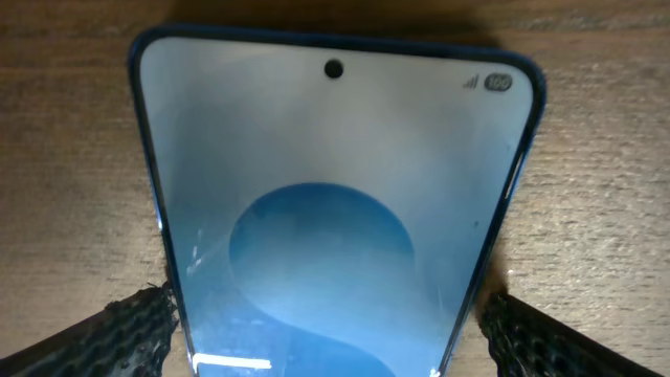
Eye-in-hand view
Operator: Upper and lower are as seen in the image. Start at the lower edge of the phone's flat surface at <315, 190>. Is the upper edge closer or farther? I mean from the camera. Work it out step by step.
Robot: Normal (right, down, forward): (-0.06, 0.49, -0.87)
Result: closer
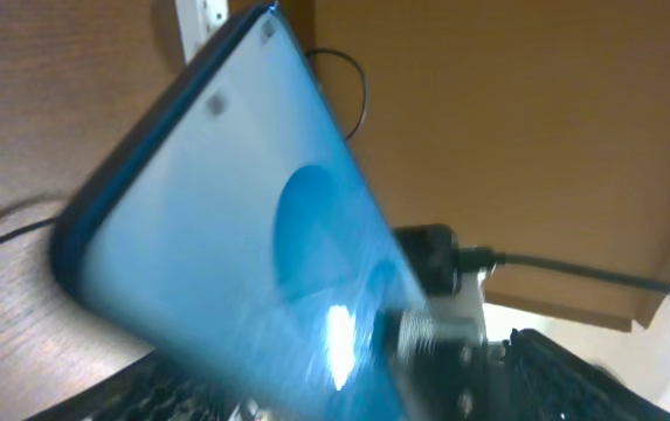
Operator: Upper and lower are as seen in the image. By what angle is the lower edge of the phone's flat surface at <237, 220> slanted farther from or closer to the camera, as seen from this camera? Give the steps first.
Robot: Normal (right, down, forward): (0.89, -0.08, -0.45)
Result: closer by 6°
